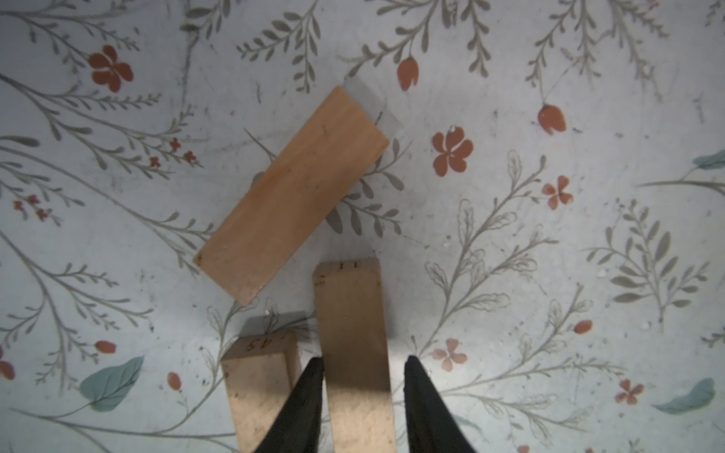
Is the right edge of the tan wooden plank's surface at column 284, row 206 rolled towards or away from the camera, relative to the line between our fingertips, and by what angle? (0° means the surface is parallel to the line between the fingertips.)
2° away

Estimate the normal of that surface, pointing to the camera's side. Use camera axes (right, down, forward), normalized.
x=0.03, y=0.16, z=-0.99

